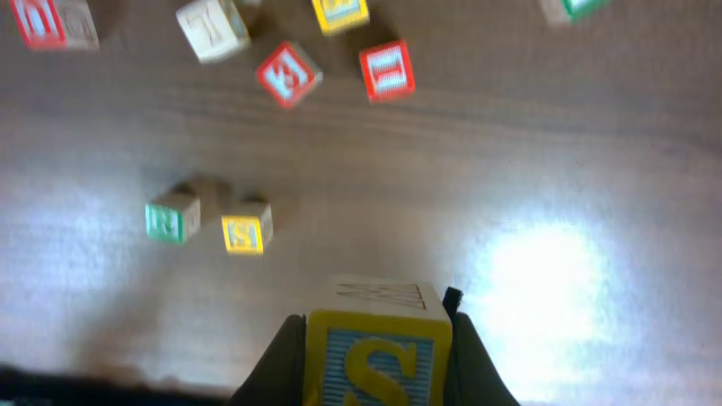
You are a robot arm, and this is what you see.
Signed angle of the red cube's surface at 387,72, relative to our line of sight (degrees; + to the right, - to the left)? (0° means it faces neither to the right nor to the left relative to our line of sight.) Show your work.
Normal (right, down, forward): (-0.06, 0.41, -0.91)
Result: 0
